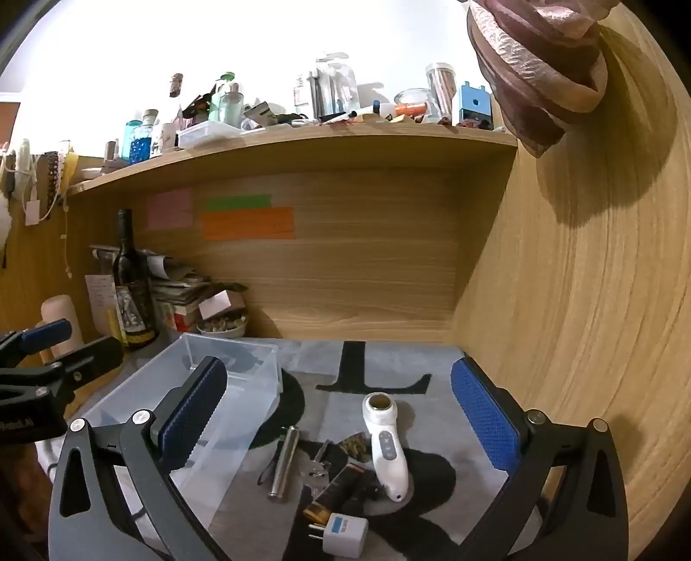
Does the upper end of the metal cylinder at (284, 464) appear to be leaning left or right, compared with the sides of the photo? right
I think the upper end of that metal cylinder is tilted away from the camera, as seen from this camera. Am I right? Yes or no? yes
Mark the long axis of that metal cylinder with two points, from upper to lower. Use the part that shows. (294, 425) and (274, 502)
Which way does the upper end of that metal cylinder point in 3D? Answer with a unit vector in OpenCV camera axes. x=0.03, y=-0.25, z=0.97
